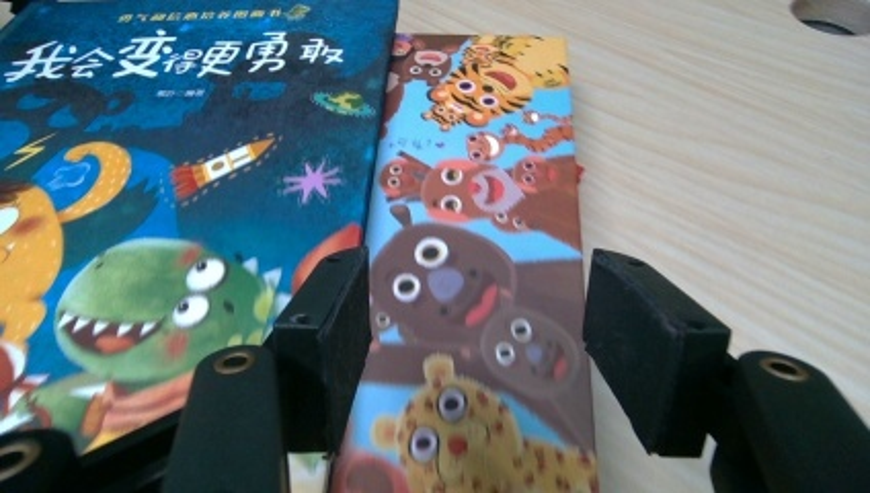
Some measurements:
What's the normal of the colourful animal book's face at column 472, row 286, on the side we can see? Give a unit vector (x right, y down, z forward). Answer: x=-0.05, y=-0.56, z=-0.83
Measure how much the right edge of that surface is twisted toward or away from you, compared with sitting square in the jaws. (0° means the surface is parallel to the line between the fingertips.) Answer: Toward by 3°
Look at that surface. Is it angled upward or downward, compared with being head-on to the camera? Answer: Up
